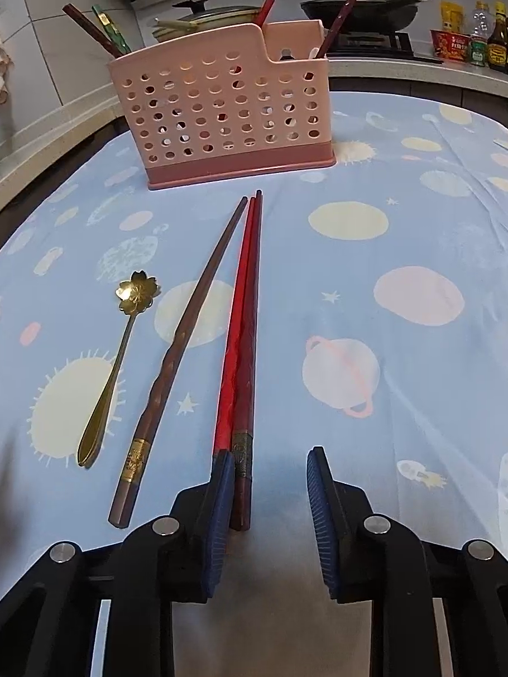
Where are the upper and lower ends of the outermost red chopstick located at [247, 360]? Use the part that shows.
[258, 190] and [240, 531]

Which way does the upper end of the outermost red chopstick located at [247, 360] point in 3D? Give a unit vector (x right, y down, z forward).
[0.03, -0.78, 0.63]

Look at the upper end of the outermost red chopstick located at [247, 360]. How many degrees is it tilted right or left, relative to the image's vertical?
3 deg right.

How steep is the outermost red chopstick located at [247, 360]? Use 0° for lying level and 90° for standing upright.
0 deg.

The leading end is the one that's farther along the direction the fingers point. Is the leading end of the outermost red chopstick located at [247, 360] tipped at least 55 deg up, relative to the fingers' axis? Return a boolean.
False

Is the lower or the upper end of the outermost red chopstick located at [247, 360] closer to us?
The lower end.

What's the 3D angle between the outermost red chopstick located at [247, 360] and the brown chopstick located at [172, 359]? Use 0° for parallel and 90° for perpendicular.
10 deg.

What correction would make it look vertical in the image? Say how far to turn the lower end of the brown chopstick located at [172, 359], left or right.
Turn it 21 deg right.

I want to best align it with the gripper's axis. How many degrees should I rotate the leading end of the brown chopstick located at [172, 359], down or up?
Turn it 43 deg down.

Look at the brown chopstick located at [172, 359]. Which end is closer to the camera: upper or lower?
The lower end.

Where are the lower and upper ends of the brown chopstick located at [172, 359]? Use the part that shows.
[116, 527] and [246, 197]

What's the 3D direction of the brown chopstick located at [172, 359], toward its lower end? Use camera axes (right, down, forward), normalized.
[-0.21, 0.77, -0.60]

